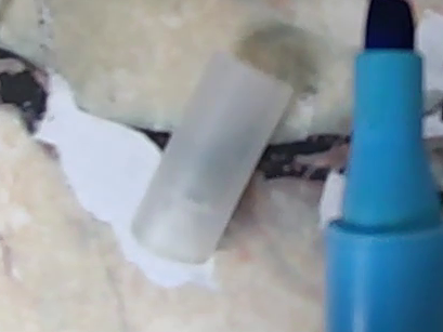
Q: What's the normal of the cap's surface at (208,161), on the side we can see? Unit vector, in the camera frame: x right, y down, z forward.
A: [-0.43, 0.03, -0.90]
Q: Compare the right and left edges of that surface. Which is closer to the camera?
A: The right edge.
